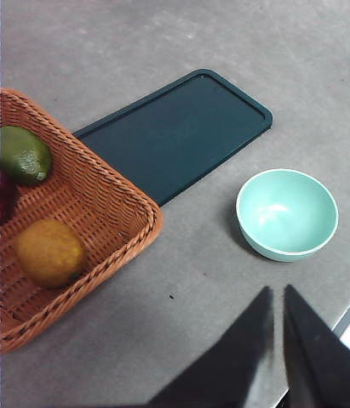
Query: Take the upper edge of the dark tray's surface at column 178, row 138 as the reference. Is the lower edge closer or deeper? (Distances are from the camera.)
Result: Closer
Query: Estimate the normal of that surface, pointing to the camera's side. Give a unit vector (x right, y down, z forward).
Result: [-0.04, -0.58, -0.81]
